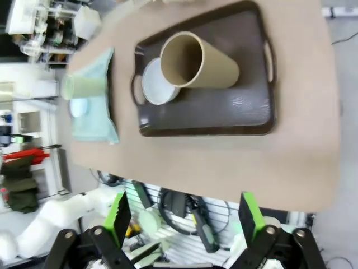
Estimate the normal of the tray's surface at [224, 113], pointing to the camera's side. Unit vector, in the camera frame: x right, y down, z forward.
x=-0.64, y=0.10, z=-0.77
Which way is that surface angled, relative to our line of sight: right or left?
Left.
